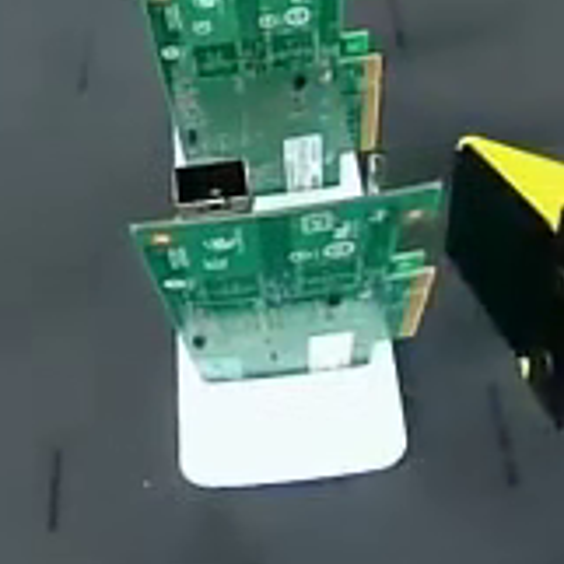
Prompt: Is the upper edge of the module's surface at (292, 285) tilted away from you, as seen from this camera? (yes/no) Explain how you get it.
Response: Normal (right, down, forward): (0.10, 0.91, -0.40)
Result: no

